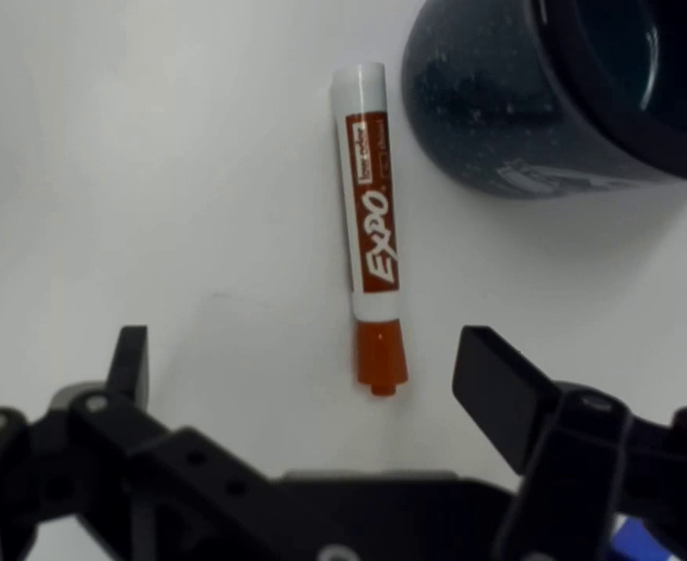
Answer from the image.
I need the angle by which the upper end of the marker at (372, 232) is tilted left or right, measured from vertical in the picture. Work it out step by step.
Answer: Ends: upper (359, 63); lower (384, 395)
Result: left by 4 degrees
